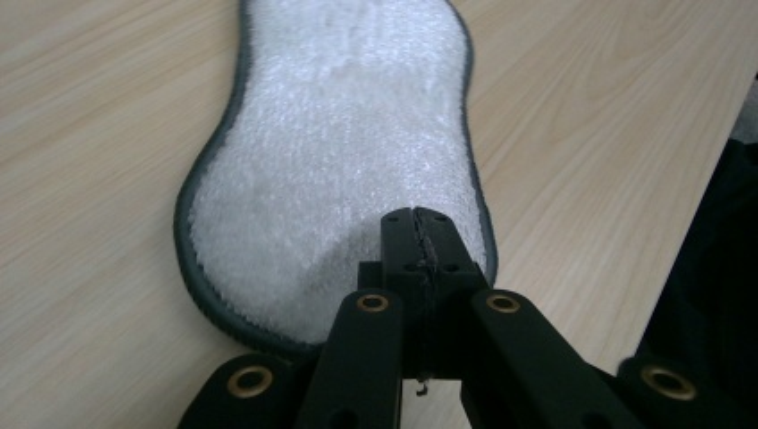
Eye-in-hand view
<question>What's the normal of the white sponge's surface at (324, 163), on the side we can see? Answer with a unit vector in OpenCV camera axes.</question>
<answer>[0.19, -0.37, -0.91]</answer>
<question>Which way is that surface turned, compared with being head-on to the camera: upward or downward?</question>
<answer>upward</answer>
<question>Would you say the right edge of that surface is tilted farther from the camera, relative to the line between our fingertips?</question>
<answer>yep</answer>
